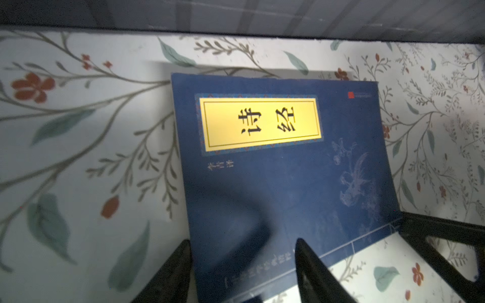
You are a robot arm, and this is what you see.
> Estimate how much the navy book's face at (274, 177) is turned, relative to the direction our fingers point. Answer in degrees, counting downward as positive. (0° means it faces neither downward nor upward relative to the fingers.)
-36
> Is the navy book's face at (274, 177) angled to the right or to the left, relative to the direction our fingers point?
to the right
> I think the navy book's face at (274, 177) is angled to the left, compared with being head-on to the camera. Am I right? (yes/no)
no
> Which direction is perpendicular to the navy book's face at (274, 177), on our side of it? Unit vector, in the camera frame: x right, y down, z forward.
[0.36, -0.15, -0.92]
